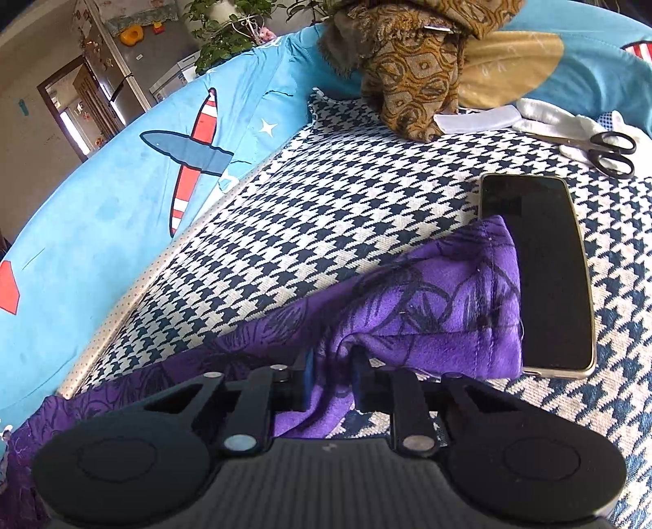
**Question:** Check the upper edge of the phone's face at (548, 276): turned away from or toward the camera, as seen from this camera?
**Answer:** away from the camera

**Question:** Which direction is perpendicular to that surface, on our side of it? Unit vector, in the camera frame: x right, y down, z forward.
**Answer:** [-0.38, -0.63, -0.68]

